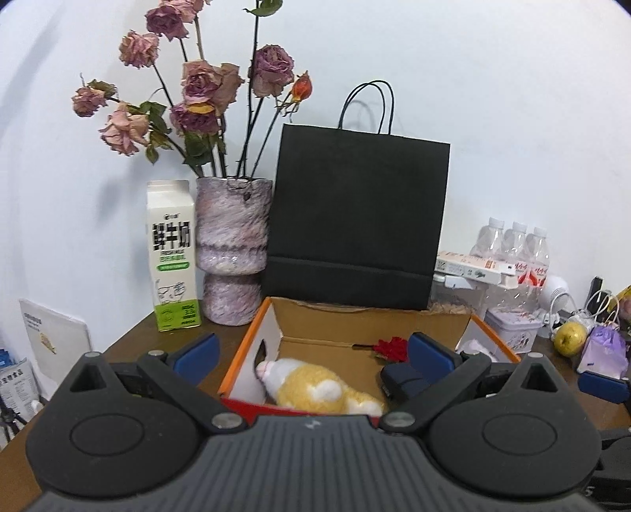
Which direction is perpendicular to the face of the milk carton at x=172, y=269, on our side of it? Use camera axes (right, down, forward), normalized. (0.56, 0.23, -0.79)
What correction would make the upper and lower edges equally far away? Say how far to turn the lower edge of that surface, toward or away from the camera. Turn it toward the camera by 16°
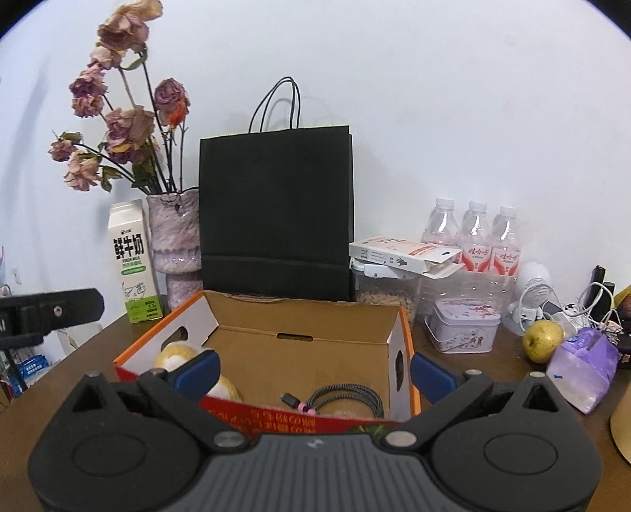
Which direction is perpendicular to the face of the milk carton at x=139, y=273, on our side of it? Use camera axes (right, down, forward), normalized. (0.45, 0.23, -0.86)
